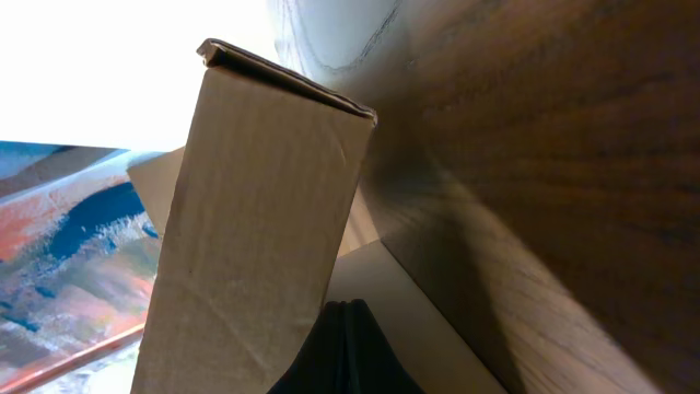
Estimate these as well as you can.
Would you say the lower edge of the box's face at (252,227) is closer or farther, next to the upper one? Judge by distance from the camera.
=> farther
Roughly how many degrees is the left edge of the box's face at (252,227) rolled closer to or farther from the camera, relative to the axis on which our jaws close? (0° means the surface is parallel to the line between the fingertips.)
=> closer by 9°
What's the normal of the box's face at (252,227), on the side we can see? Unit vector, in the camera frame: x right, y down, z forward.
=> x=0.16, y=0.27, z=-0.95
